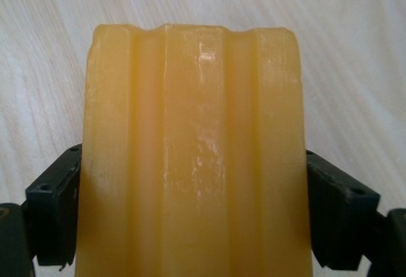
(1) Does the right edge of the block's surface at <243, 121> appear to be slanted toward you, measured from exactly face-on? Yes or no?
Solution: no
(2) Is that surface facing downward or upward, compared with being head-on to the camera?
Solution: upward
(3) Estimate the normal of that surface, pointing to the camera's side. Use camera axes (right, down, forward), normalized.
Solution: (0.16, -0.14, -0.98)
